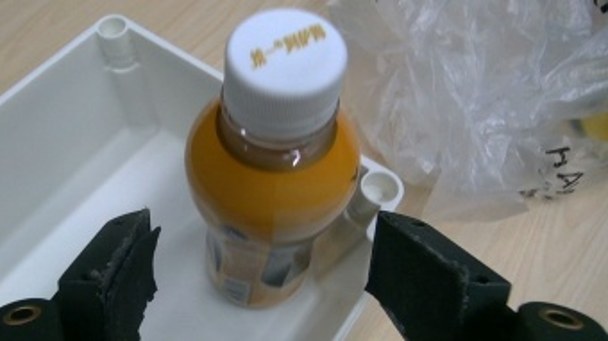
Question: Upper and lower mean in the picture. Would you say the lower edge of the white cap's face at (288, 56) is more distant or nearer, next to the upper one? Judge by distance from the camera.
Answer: nearer

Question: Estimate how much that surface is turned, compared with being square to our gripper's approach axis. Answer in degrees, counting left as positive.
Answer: 1

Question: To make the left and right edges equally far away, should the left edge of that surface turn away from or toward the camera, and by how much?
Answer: turn it away from the camera by 9 deg

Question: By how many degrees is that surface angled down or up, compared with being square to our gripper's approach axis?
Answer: up by 40 deg

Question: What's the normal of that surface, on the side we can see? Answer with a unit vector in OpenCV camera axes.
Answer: x=0.16, y=-0.48, z=-0.86

